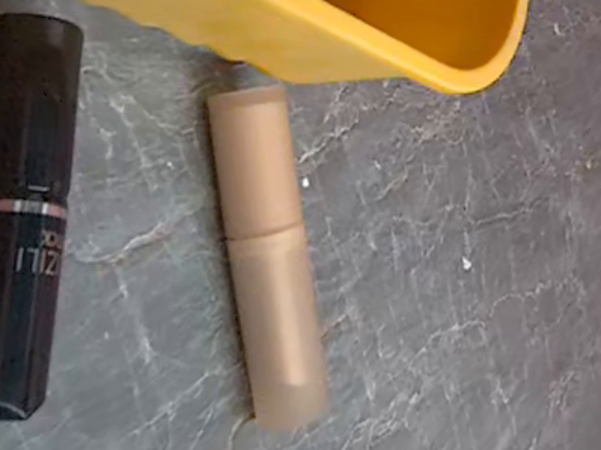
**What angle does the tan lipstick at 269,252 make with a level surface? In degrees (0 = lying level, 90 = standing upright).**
1 deg

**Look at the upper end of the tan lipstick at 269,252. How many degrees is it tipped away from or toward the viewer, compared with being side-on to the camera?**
6 deg toward the viewer

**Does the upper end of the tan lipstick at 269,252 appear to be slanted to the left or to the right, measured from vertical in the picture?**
To the left

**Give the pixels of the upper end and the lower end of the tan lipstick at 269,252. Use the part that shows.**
244,82 and 294,430

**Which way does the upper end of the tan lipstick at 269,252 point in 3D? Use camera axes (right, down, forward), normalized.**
x=-0.17, y=-0.98, z=-0.08

